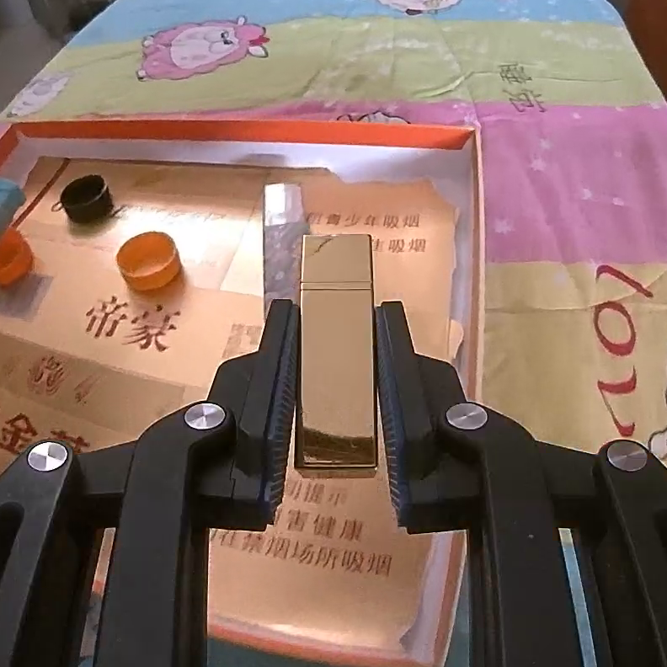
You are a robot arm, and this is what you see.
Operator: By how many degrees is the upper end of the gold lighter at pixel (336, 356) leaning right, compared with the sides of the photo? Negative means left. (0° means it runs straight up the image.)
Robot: 0
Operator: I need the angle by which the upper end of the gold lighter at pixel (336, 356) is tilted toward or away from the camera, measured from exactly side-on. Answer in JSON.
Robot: {"direction": "away", "degrees": 18}
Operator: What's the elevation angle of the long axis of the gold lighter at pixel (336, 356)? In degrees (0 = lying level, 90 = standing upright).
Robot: 11 degrees
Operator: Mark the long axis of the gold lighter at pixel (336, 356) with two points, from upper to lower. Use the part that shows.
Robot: (335, 234) and (336, 477)
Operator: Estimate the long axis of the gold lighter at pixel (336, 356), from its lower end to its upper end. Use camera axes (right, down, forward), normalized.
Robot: (0.00, -0.94, 0.33)
